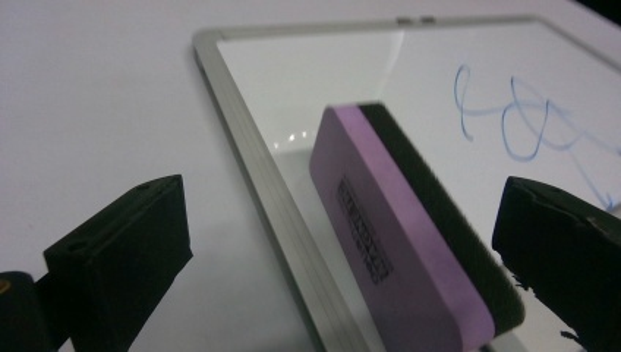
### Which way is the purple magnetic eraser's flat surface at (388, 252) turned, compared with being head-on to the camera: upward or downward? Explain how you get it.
Normal (right, down, forward): [-0.91, 0.09, -0.41]
Result: downward

